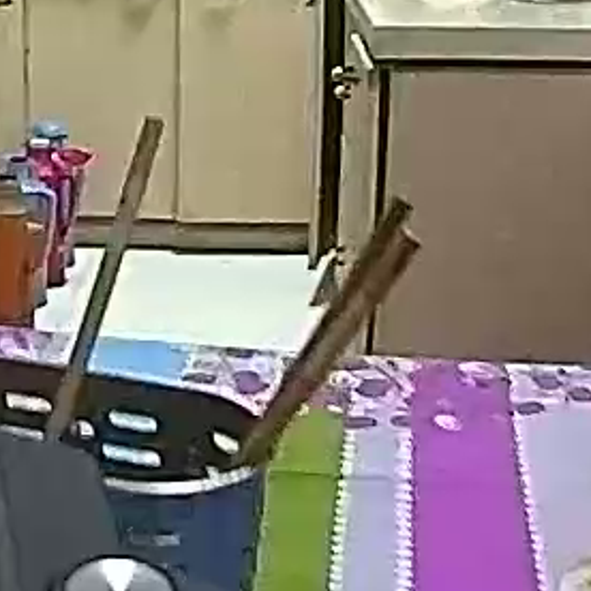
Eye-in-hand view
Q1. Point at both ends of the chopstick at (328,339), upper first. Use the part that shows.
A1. (415,207) and (238,467)

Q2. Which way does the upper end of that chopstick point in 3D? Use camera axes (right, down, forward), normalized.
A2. x=0.54, y=-0.82, z=-0.18

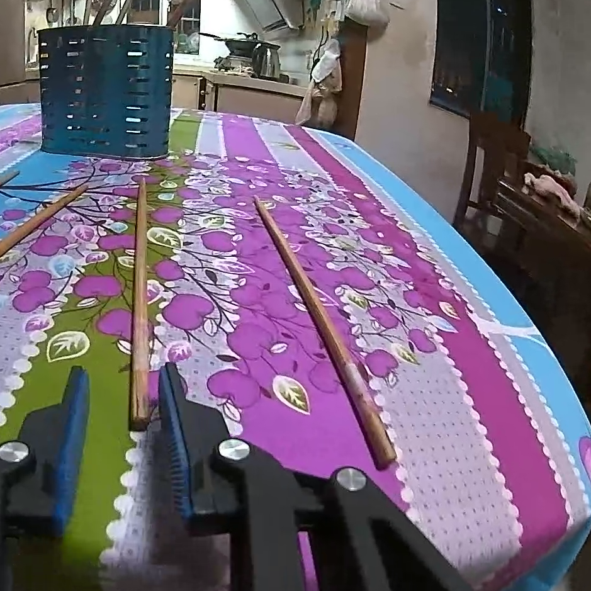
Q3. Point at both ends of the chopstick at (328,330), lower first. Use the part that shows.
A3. (387,467) and (252,199)

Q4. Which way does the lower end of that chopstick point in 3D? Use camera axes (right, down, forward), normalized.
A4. x=0.30, y=0.58, z=-0.75

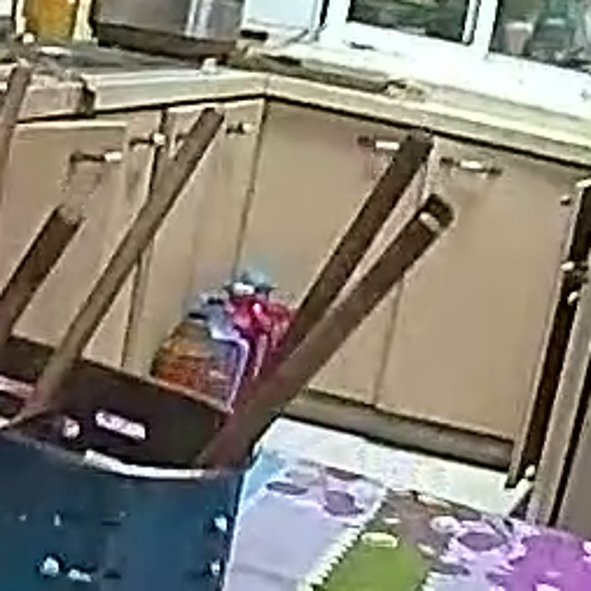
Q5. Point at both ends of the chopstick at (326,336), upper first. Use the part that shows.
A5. (451,205) and (201,467)

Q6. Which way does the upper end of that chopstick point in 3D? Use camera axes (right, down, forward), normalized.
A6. x=0.66, y=-0.71, z=-0.25

